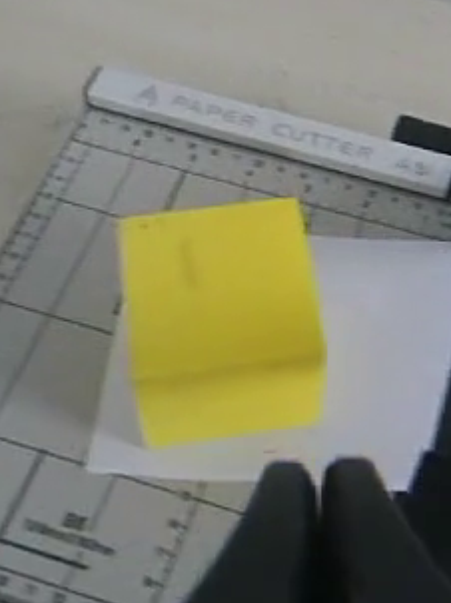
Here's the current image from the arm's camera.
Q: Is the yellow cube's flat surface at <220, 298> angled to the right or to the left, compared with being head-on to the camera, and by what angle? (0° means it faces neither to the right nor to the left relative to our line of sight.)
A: 4° left.
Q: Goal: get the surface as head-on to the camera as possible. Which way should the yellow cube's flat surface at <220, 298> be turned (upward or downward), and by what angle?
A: Turn it 30° down.
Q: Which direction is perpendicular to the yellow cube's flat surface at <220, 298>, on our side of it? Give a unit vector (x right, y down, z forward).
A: [-0.05, -0.49, -0.87]
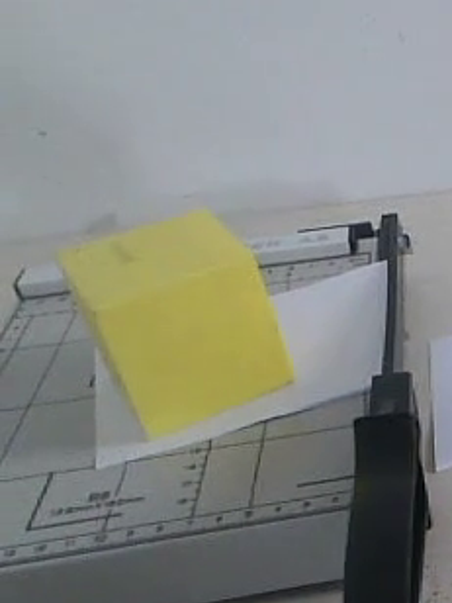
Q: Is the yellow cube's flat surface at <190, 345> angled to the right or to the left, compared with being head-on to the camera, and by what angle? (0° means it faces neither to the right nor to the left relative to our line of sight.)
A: 18° right.
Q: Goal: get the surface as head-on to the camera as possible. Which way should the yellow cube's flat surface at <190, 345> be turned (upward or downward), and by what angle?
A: Turn it 25° up.
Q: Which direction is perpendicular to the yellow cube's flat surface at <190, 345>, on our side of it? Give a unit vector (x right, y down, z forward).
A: [0.31, 0.37, -0.88]
